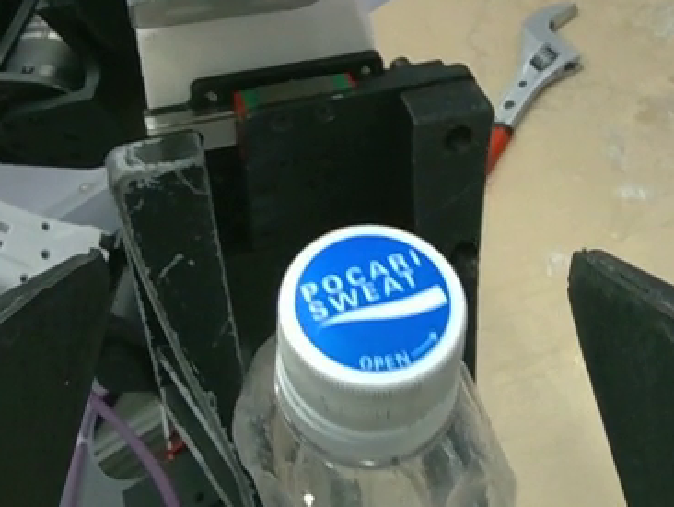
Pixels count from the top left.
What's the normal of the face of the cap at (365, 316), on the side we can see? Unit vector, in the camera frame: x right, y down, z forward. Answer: x=-0.01, y=-0.60, z=-0.80
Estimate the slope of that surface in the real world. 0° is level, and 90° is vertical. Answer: 29 degrees.
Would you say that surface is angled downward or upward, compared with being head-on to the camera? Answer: Upward.
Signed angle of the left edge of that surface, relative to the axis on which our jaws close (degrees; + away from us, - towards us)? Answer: 0
